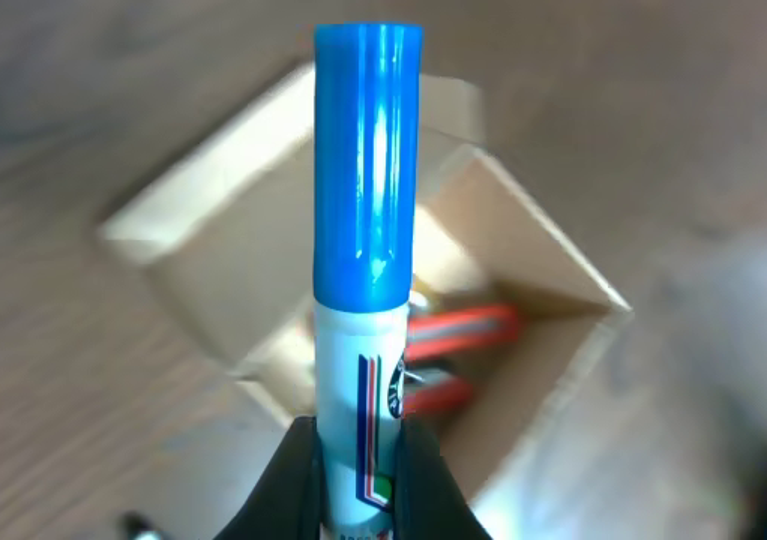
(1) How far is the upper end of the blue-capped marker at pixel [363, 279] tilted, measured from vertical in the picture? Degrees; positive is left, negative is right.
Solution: -2
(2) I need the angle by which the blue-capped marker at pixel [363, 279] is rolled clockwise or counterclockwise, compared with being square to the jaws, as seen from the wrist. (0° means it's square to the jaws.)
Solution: 1° clockwise
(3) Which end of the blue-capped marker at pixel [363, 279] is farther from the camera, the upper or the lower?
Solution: the lower end
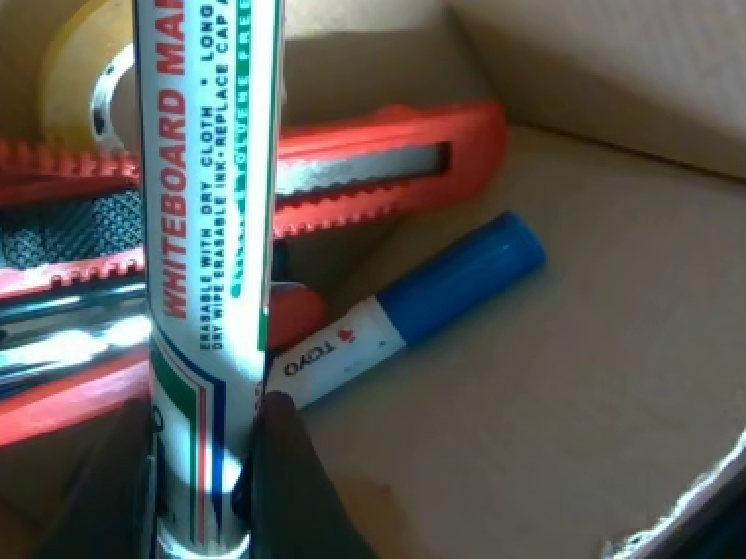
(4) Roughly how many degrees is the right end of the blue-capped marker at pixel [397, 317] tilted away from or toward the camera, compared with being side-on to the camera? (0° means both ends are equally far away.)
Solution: 1° toward the camera
